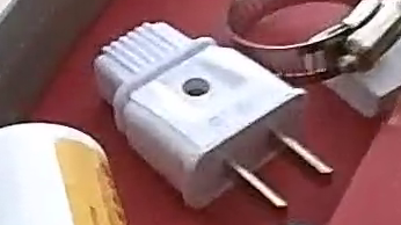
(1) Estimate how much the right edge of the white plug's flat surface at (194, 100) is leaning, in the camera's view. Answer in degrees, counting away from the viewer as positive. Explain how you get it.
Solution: Normal (right, down, forward): [-0.06, -0.69, -0.73]
Result: -5
